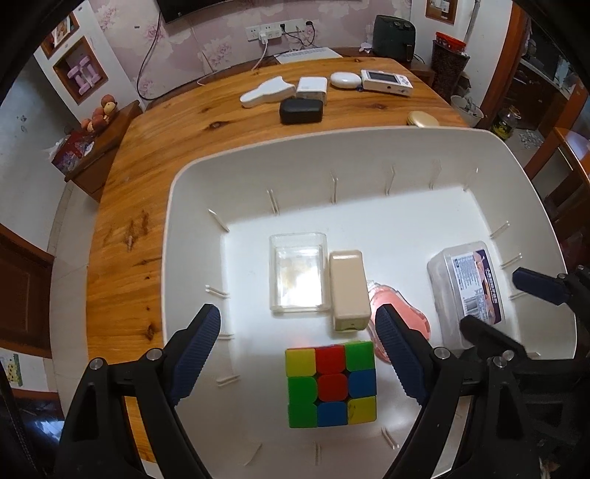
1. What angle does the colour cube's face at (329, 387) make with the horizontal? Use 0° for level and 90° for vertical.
1 degree
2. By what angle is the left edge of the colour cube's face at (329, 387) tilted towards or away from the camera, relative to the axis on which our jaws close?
Away by 7 degrees
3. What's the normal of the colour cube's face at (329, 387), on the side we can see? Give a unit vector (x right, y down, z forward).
(-0.11, -0.42, -0.90)
